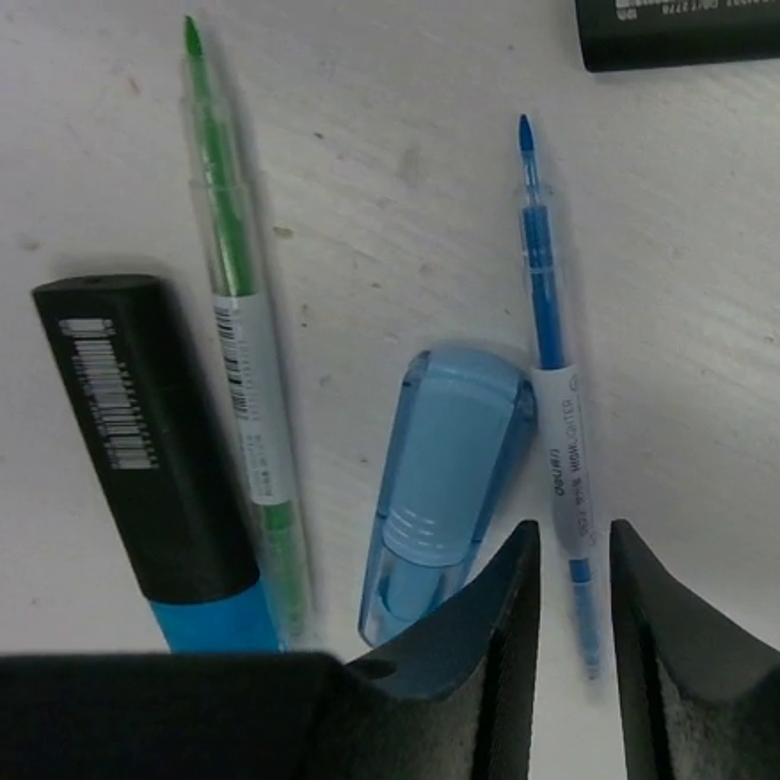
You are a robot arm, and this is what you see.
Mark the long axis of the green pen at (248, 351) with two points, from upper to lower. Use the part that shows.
(193, 17) and (298, 642)
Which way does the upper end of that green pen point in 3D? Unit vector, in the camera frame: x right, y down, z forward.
x=-0.06, y=-0.91, z=-0.40
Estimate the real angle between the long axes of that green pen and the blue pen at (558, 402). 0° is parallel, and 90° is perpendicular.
9°
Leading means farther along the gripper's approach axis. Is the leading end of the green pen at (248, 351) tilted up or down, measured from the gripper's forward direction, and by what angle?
67° up
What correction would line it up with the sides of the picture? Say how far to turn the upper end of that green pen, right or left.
turn it 10° right
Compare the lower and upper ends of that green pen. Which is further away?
lower
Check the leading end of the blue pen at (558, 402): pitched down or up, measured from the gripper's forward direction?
up
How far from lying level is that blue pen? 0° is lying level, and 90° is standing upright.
1°
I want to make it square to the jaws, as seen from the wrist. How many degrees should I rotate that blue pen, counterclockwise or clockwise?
turn it 6° clockwise
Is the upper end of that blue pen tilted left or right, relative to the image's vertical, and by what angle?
7° left
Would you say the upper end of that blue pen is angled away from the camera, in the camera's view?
nope
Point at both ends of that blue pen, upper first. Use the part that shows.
(521, 116) and (594, 678)
